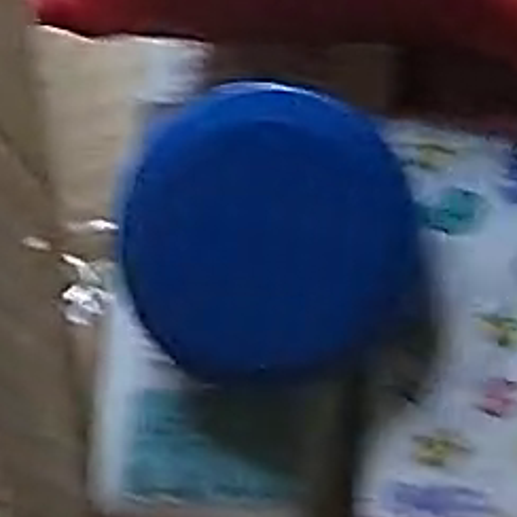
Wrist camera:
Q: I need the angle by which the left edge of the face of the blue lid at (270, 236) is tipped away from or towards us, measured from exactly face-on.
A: Away from us by 14 degrees
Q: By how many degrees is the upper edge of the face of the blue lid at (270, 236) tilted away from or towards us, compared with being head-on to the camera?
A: Towards us by 1 degree
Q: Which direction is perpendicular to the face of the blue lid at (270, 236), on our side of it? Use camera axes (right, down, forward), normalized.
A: (-0.25, 0.03, -0.97)
